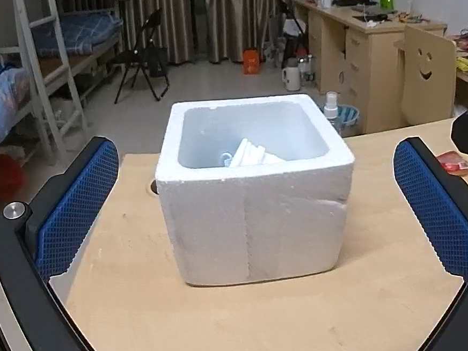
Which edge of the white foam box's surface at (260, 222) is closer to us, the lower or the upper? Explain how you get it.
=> Normal (right, down, forward): x=0.07, y=0.58, z=-0.81
Result: Upper.
